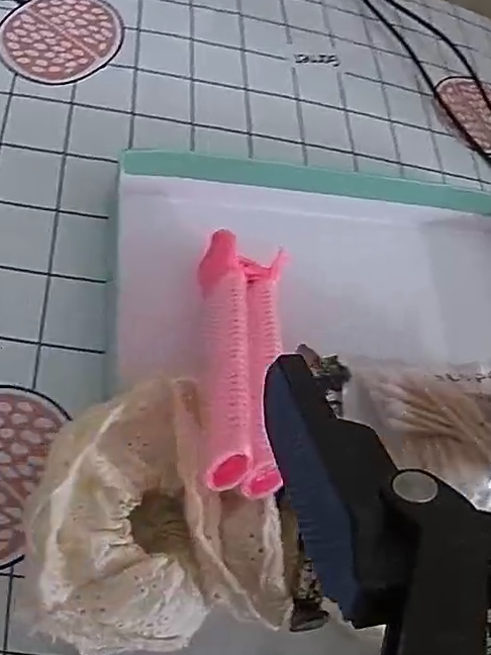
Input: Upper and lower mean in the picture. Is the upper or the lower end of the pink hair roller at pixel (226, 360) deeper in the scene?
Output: The upper end
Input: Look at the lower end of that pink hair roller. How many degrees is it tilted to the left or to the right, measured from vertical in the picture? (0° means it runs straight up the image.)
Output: To the right by 2 degrees
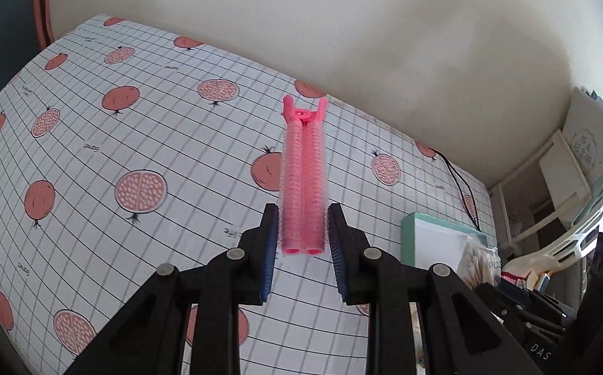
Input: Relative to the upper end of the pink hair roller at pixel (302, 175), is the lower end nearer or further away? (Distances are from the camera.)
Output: Nearer
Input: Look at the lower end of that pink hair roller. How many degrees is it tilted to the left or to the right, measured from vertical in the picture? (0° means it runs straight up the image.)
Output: To the left by 2 degrees
